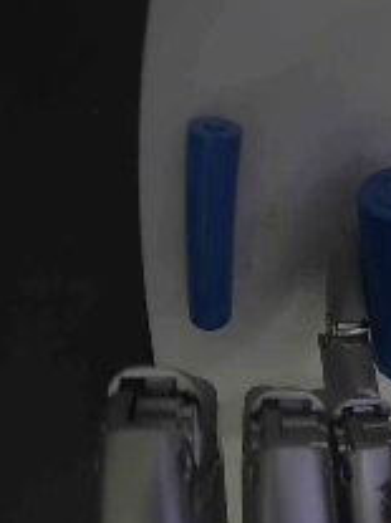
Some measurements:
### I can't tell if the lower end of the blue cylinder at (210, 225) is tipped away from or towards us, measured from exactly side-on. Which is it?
away

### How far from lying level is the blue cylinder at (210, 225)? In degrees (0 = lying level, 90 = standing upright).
0°

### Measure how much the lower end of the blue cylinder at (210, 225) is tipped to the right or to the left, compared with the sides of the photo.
left by 1°

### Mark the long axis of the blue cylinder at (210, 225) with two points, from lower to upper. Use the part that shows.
(212, 330) and (215, 119)

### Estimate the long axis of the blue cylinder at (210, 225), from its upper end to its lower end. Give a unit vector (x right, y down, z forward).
(0.04, 0.86, 0.51)

